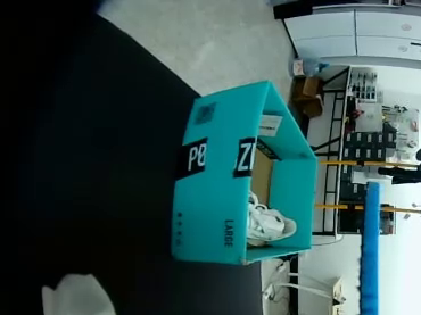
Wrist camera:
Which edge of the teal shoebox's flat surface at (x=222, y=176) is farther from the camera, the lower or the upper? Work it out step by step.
Normal (right, down, forward): (-0.61, -0.29, -0.73)
Result: Upper
